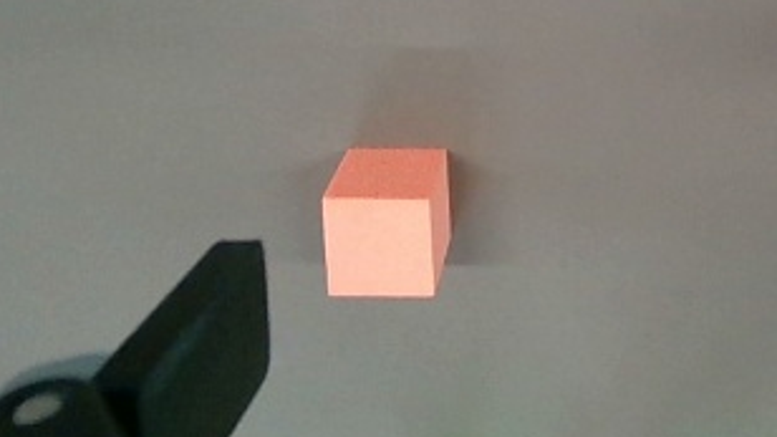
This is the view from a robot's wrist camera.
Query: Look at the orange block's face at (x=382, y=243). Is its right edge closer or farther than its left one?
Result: closer
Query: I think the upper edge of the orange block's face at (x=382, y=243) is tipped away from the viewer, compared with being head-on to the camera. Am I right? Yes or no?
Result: no
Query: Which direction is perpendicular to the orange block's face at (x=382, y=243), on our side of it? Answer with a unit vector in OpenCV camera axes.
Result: x=-0.20, y=0.50, z=-0.84
